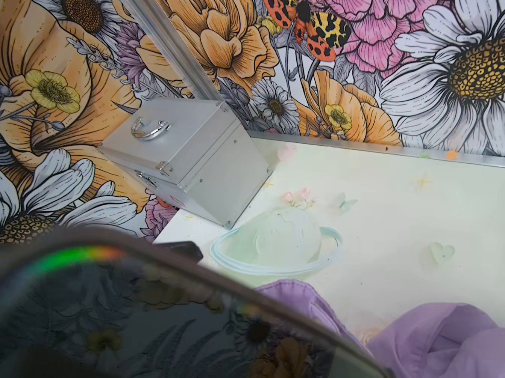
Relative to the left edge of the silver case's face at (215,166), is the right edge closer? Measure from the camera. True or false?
false
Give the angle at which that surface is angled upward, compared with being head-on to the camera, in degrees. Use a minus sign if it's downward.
-9
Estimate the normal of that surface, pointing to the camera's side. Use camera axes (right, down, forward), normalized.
(0.60, 0.18, -0.78)
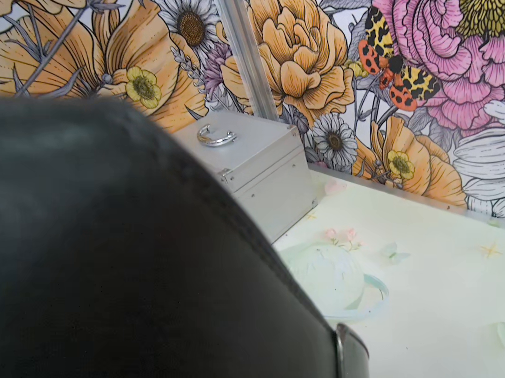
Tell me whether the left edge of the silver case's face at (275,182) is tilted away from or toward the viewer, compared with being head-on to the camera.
toward
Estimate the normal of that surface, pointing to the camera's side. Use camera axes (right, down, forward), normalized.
(0.56, 0.27, -0.79)
